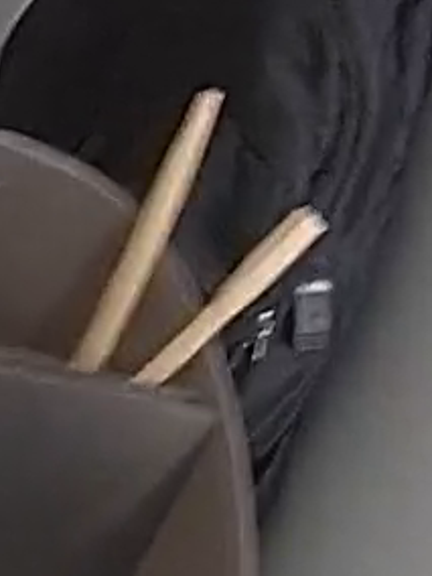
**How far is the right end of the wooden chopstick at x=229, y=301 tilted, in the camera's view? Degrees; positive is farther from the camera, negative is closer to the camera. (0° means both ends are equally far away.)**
3

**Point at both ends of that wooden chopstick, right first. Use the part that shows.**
x=316, y=212 and x=139, y=389

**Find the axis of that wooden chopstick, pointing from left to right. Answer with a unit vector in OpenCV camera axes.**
x=0.73, y=-0.68, z=0.06

